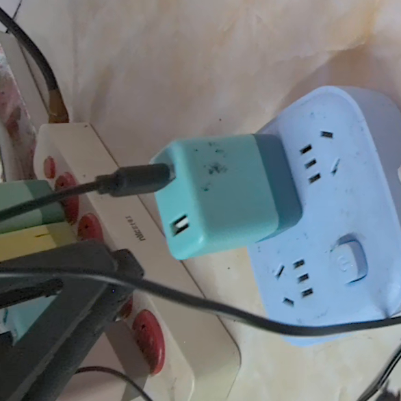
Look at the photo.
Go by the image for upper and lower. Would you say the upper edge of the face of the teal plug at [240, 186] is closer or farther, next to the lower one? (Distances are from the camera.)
farther

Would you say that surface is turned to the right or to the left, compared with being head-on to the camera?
to the right

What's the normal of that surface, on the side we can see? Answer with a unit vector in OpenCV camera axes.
[0.42, -0.31, -0.85]

